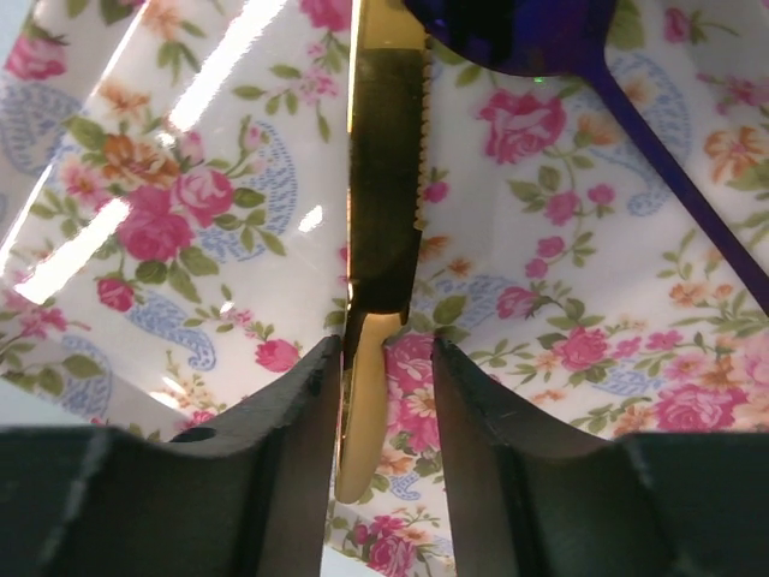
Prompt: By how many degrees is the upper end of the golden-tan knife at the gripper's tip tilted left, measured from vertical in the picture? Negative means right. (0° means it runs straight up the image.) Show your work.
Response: Ends: upper (404, 1); lower (355, 502)
Result: -6

